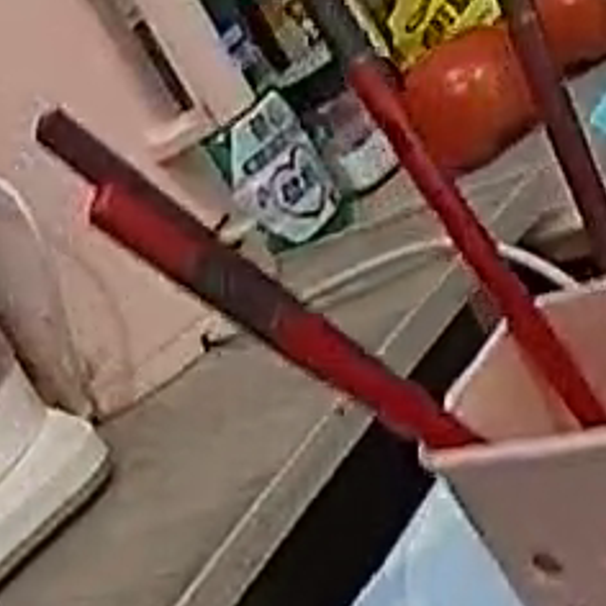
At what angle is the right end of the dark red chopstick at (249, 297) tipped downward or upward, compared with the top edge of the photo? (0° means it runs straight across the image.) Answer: Down by 37 deg.
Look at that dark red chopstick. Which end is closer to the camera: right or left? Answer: Left.
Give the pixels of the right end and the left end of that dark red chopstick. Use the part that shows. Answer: (473, 457) and (33, 130)
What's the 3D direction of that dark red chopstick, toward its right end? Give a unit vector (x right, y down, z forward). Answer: [0.79, 0.56, 0.25]
